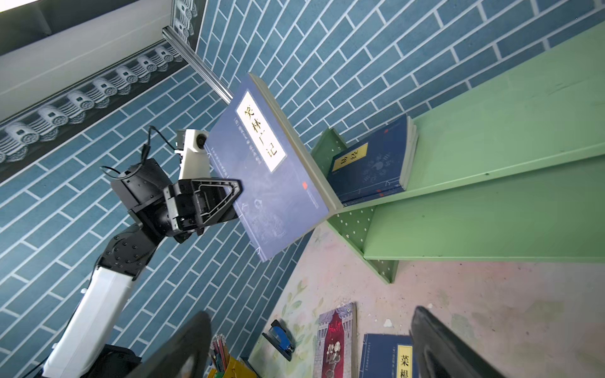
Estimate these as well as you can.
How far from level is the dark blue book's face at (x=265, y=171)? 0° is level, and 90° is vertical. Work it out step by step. Normal (right, down, forward): [-0.55, 0.09, -0.83]
Up: [-0.68, -0.67, -0.31]
Result: 56°
